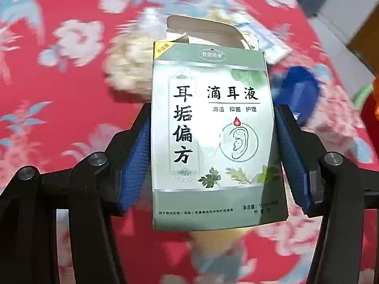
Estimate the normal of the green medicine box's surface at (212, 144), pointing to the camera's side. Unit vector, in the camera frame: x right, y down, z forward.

x=0.15, y=-0.15, z=-0.98

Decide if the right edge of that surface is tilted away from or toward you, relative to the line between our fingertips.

away from me

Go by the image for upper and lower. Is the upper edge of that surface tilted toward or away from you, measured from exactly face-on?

away from me

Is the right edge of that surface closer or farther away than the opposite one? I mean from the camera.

farther away

